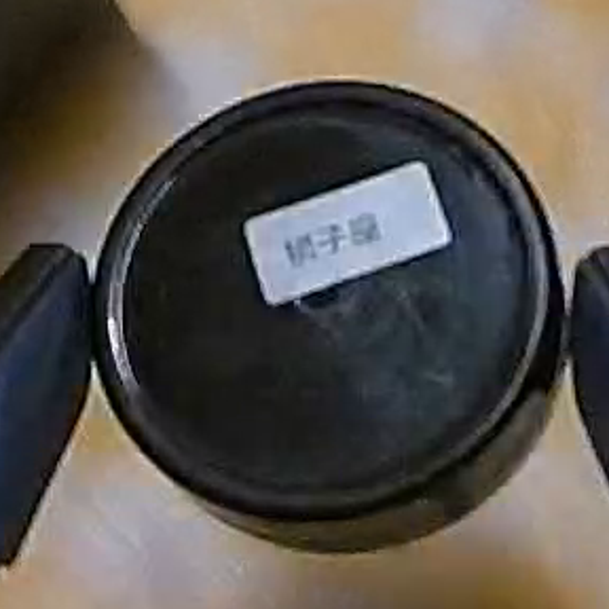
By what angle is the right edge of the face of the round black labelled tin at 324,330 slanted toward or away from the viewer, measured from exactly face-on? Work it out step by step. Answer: Normal (right, down, forward): (-0.19, -0.32, -0.93)
Result: toward the viewer by 11 deg
